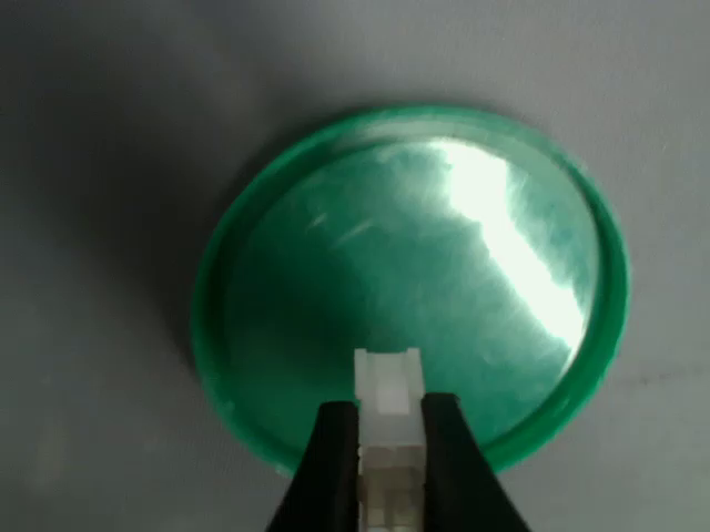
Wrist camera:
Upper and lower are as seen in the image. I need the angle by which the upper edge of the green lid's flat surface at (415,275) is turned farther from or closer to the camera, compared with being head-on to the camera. 26 degrees closer.
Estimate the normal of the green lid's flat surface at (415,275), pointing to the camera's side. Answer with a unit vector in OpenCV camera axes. [0.06, 0.43, -0.90]
